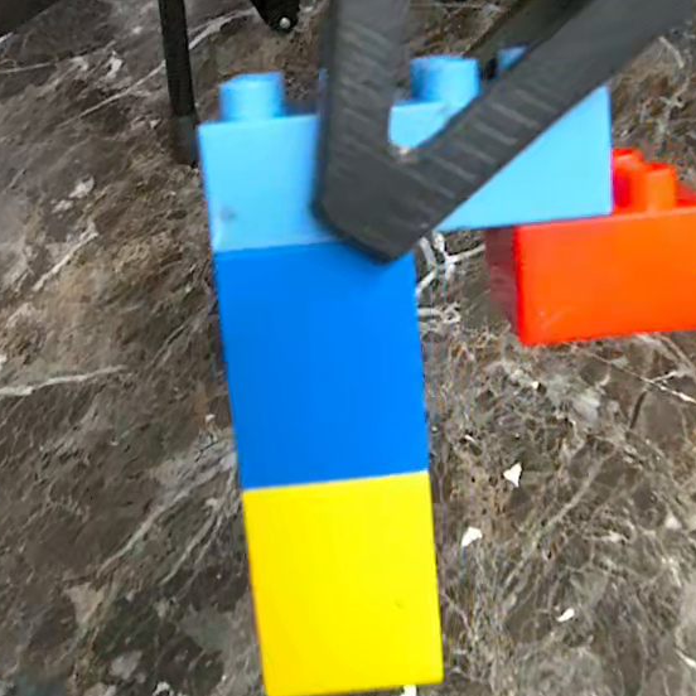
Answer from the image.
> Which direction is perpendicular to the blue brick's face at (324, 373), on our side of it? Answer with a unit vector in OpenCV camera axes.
(0.00, 0.36, -0.93)
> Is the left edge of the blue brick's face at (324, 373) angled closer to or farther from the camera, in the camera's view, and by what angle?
Farther by 1°.
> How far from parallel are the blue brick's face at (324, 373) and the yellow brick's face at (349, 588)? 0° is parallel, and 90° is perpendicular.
3°.
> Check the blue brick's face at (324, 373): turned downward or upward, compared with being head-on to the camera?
Down.
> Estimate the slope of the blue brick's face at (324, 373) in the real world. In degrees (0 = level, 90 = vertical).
59°.
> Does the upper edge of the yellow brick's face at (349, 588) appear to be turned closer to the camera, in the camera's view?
Yes.
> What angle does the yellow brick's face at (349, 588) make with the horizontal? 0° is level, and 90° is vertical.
62°.
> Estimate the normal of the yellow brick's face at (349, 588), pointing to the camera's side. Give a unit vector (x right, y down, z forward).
(0.02, 0.40, -0.92)
